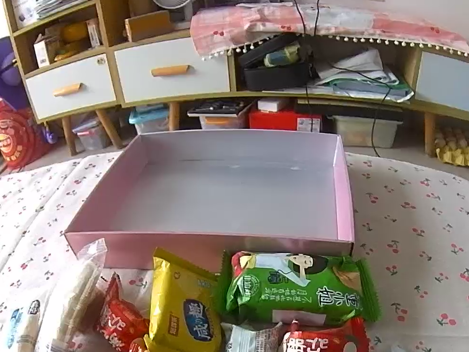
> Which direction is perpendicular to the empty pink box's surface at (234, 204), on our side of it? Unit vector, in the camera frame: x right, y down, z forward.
x=-0.07, y=-0.84, z=-0.54
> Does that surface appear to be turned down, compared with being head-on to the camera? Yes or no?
No.
